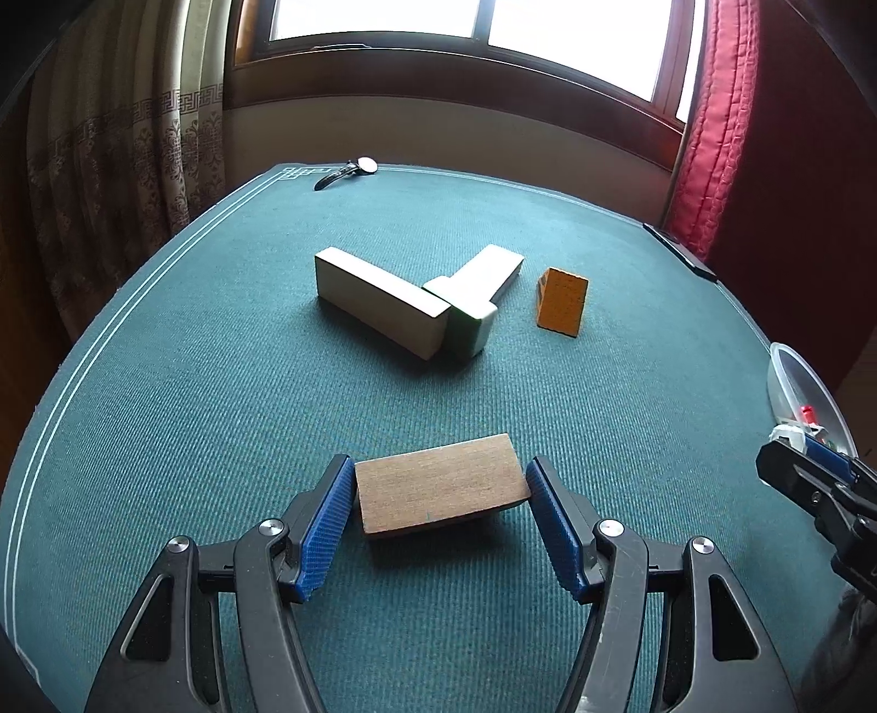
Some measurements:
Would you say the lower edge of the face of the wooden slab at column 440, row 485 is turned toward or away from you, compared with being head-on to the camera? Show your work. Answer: Normal (right, down, forward): (0.02, -0.70, -0.71)
Result: Toward me.
